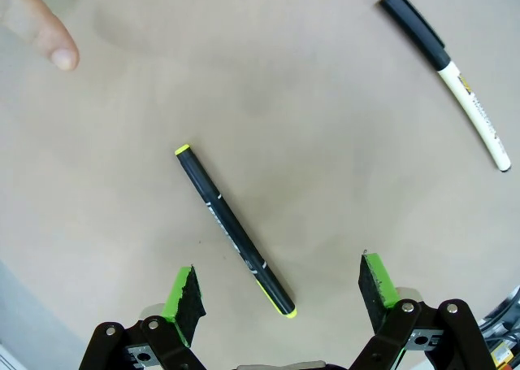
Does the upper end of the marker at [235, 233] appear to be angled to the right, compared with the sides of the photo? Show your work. Ends: upper [181, 147]; lower [293, 317]
Result: no
